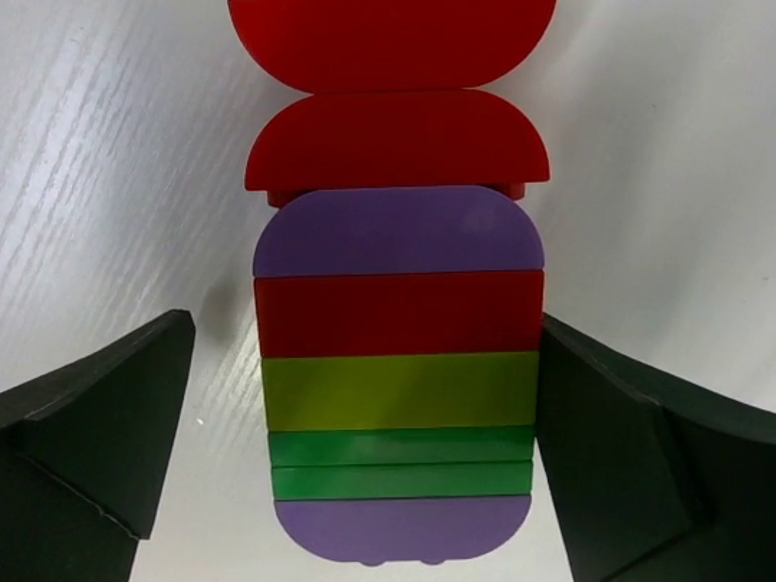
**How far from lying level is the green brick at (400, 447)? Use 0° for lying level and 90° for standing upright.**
0 degrees

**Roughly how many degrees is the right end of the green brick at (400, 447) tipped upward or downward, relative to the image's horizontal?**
1 degree upward

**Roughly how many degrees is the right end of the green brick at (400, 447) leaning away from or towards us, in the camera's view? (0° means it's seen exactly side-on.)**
3 degrees away from us

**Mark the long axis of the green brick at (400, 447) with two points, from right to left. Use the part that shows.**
(535, 445) and (268, 448)

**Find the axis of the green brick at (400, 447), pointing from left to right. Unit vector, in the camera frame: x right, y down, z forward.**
[1.00, -0.02, 0.03]

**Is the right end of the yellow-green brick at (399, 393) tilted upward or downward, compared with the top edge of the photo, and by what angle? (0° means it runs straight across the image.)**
0 degrees

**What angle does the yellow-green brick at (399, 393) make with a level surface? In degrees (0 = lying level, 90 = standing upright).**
1 degree

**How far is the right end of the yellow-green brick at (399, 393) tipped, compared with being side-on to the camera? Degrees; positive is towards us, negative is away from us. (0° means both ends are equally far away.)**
-3

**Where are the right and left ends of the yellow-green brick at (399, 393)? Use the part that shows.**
(541, 393) and (261, 393)

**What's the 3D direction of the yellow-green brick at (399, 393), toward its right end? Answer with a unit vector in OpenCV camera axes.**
[1.00, 0.00, 0.03]

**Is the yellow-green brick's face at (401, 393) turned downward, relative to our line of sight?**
Yes

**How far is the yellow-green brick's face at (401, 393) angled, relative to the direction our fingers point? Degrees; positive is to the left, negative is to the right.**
2

